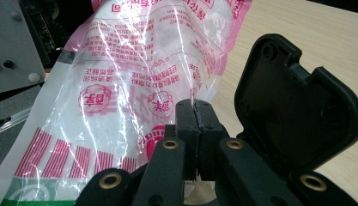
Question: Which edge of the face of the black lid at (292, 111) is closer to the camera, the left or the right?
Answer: the right edge

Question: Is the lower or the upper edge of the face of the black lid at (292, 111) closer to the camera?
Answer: the upper edge

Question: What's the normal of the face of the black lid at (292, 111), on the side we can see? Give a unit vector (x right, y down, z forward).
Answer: [-0.96, 0.18, -0.20]

